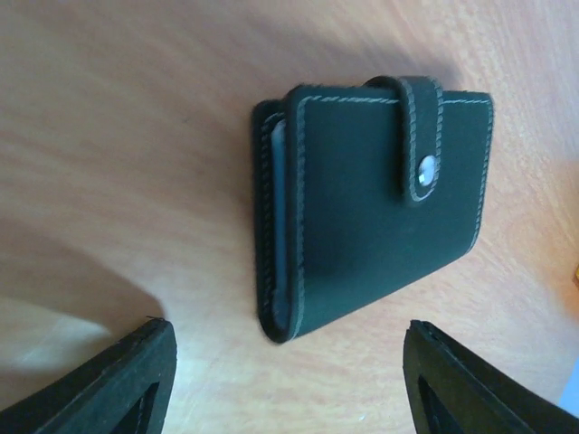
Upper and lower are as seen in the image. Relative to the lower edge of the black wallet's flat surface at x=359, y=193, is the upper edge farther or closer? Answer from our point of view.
closer
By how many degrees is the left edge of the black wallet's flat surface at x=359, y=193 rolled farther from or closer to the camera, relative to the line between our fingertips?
closer by 38 degrees
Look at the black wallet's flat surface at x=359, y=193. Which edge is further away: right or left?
right
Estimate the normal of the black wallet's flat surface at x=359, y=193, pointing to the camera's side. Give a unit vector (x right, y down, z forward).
(0.60, 0.25, -0.76)
